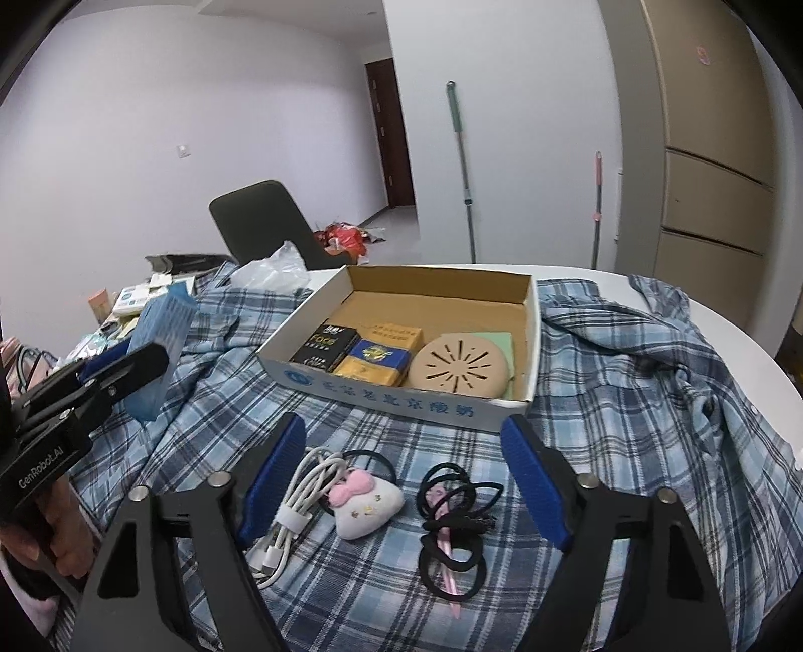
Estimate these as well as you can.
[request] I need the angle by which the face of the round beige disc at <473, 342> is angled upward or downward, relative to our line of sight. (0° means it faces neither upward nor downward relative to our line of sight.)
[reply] upward by 43°
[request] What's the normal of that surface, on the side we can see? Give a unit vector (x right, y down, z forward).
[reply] x=-0.24, y=-0.72, z=-0.65
